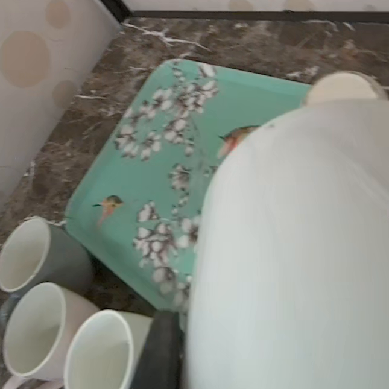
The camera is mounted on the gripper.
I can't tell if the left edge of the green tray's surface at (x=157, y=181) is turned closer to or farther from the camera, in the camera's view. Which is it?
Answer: farther
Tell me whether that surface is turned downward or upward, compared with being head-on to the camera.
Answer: up
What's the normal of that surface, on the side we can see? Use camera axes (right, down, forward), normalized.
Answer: (-0.48, -0.41, -0.78)
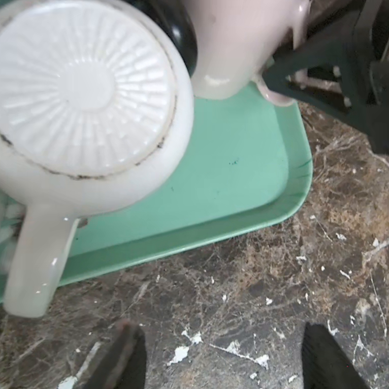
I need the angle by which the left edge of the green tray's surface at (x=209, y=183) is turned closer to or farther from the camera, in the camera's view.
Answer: closer by 20 deg
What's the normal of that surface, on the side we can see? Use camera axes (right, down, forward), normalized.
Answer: (0.29, -0.16, -0.94)
